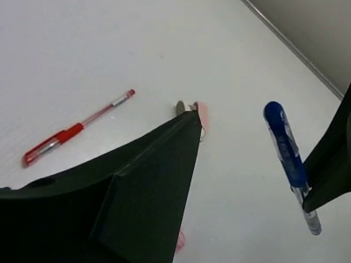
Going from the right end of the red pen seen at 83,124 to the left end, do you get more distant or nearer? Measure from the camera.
Nearer

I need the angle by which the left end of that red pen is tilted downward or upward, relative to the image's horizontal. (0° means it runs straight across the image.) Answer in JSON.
{"direction": "down", "degrees": 32}

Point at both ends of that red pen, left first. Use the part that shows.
21,162 and 135,91

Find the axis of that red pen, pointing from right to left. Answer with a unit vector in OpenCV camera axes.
[-0.60, 0.53, -0.60]

